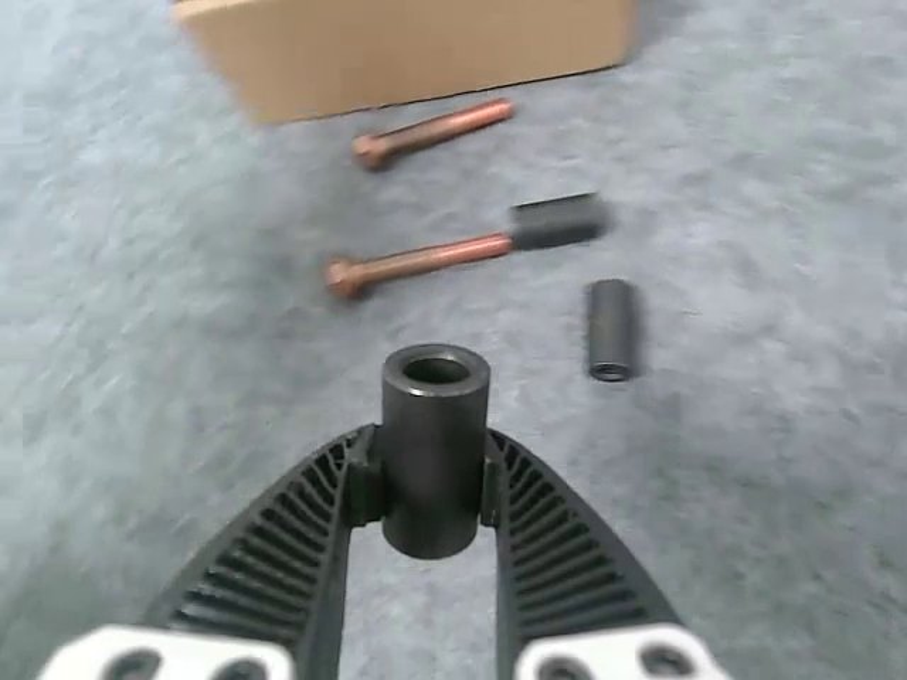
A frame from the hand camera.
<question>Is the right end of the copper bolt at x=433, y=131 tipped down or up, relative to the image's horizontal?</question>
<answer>Up</answer>
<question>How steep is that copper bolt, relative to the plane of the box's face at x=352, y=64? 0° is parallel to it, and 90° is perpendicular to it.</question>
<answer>19°</answer>
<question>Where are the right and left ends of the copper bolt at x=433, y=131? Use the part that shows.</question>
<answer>x=513, y=105 and x=354, y=157</answer>
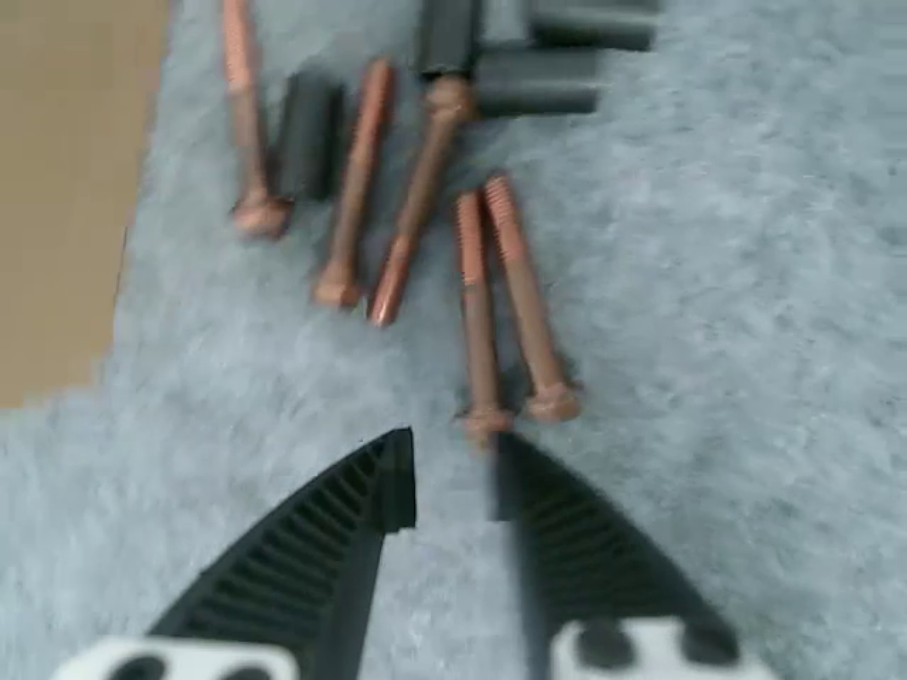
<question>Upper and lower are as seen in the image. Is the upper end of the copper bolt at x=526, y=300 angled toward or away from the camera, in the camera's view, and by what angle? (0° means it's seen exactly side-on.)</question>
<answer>5° away</answer>
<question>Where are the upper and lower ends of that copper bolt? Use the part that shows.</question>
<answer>x=495, y=176 and x=557, y=422</answer>
